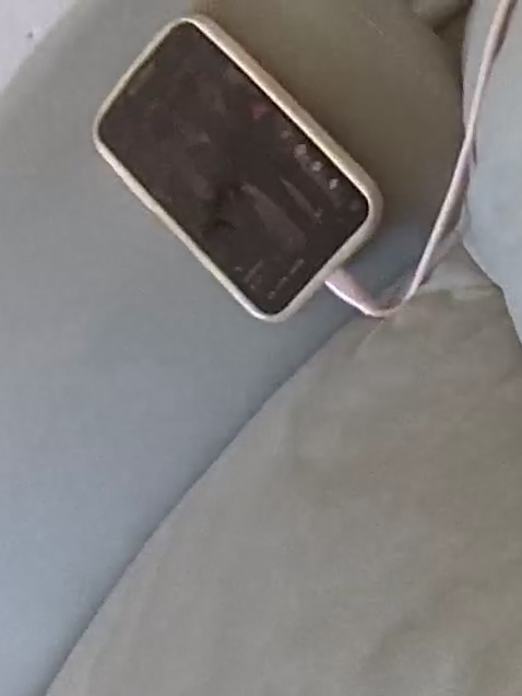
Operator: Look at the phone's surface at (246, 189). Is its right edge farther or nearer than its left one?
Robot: nearer
